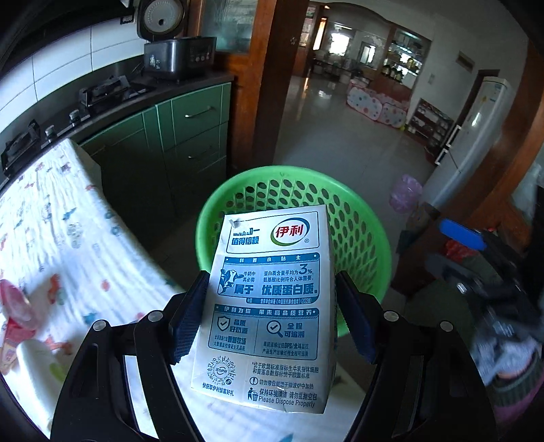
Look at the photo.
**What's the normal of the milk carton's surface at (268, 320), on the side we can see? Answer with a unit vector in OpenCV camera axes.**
(-0.24, -0.65, -0.73)

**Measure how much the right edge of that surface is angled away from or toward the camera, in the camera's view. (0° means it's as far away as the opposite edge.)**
15° toward

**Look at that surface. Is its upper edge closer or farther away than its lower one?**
farther away

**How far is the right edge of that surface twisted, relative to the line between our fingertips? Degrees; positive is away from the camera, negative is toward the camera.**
-14

